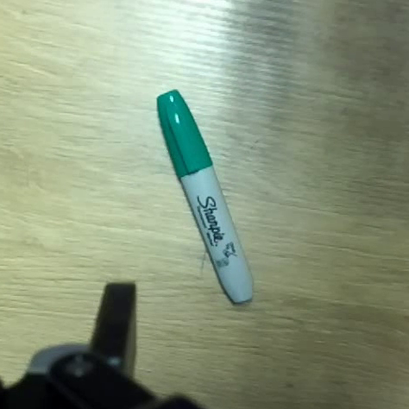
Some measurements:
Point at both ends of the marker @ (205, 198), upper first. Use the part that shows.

(166, 92) and (244, 302)

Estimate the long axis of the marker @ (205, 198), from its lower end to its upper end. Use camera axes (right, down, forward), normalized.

(-0.35, -0.93, -0.08)

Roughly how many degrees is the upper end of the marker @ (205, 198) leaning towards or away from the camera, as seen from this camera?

4° towards the camera

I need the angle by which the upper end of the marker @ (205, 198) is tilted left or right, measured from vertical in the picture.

21° left

